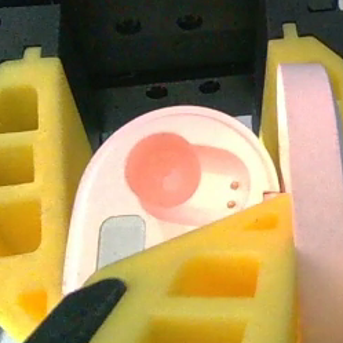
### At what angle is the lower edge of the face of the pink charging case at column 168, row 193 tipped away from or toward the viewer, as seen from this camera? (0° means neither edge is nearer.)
7 degrees toward the viewer

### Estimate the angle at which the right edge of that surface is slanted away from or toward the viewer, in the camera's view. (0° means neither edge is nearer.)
12 degrees toward the viewer

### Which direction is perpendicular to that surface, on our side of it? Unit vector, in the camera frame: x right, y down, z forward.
x=-0.20, y=-0.16, z=-0.97

